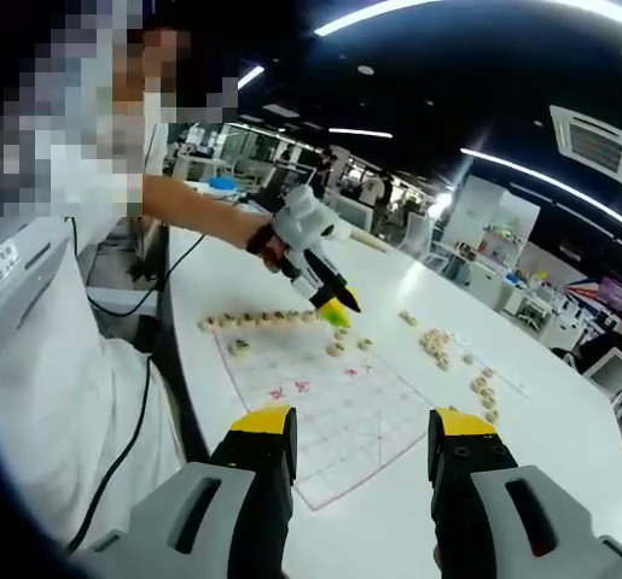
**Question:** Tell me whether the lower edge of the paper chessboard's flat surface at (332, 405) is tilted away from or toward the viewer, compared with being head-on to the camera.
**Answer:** Toward.

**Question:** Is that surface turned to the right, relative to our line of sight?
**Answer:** Yep.

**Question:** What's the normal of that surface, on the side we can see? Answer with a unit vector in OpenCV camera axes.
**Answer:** x=0.29, y=-0.86, z=-0.42

